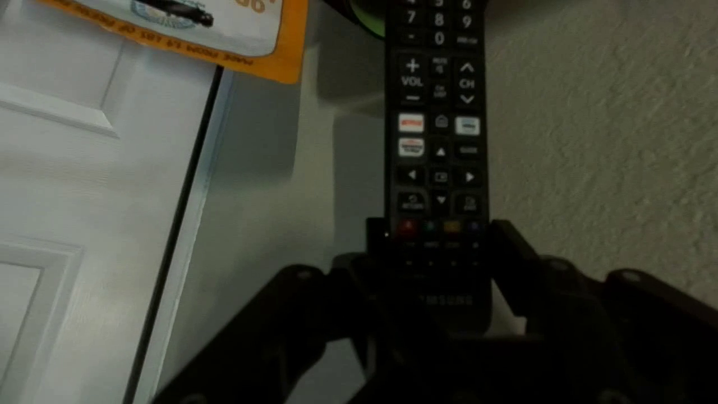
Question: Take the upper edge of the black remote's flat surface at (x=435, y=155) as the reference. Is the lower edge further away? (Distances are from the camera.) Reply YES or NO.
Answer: NO

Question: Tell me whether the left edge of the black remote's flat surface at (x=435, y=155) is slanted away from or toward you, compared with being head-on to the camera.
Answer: Toward me

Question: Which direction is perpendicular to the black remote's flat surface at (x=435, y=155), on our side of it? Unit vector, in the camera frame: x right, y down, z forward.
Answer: [0.14, -0.16, -0.98]

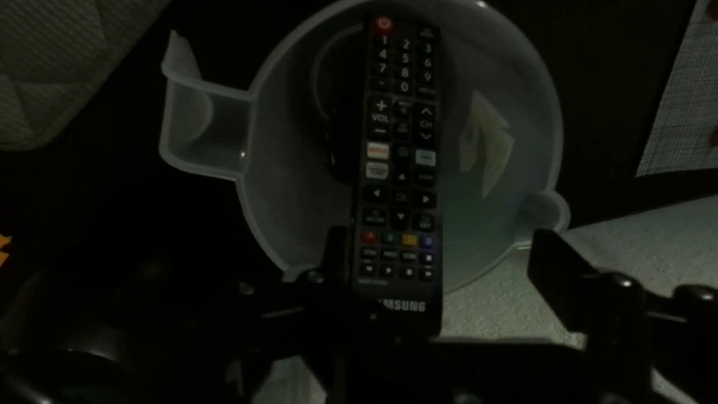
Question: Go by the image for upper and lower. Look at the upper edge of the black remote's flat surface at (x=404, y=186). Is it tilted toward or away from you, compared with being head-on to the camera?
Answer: Away from me

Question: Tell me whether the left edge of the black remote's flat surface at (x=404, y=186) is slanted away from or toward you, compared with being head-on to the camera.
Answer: Toward me

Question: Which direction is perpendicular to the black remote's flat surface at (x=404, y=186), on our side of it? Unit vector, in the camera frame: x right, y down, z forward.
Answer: [0.21, -0.27, -0.94]

